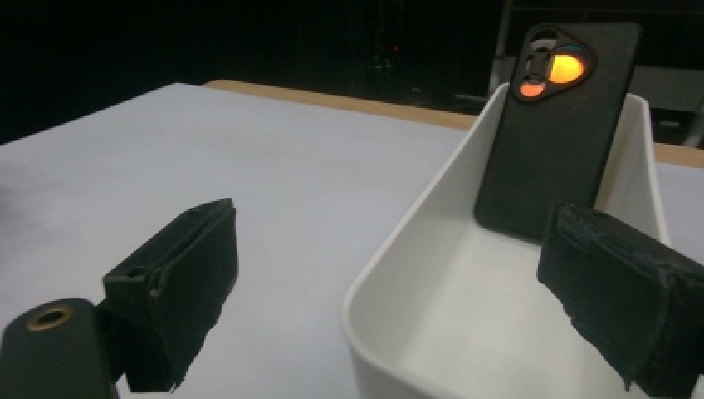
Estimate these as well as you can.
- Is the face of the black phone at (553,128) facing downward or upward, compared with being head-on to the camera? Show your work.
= Normal (right, down, forward): (-0.44, -0.10, -0.89)
Result: up
